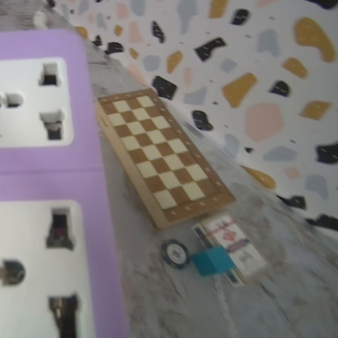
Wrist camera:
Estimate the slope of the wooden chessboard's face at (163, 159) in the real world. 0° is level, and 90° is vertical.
2 degrees
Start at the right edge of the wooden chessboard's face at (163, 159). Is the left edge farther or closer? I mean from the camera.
closer
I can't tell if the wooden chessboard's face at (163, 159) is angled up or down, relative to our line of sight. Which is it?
up
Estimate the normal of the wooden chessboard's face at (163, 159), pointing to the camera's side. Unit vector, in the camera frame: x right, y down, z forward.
(0.48, -0.54, -0.69)
